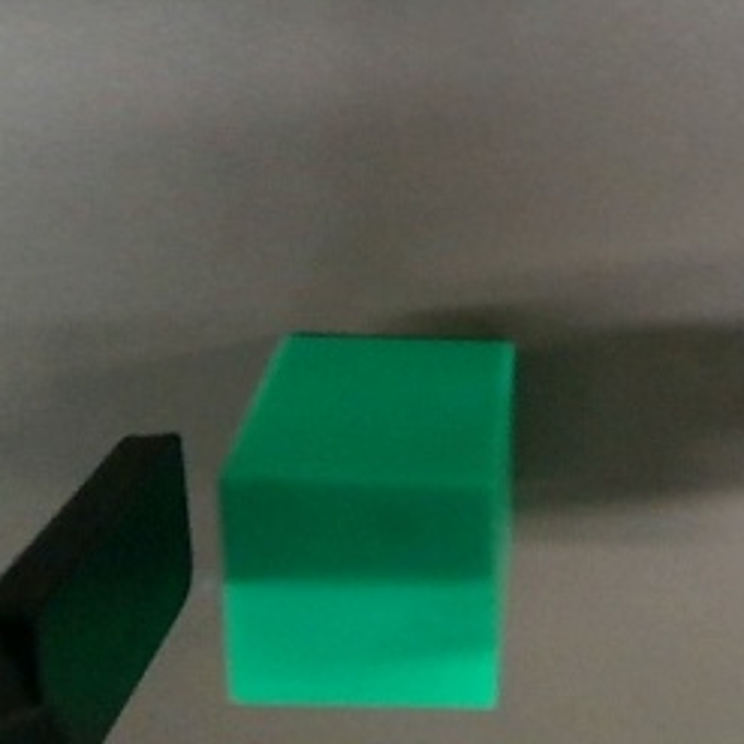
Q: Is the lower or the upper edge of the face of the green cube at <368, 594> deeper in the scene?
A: The lower edge
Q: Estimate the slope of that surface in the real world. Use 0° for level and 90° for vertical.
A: 4 degrees
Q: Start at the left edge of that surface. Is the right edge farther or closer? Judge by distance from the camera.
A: Closer
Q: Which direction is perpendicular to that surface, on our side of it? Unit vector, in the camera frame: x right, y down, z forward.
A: [-0.17, 0.47, -0.87]
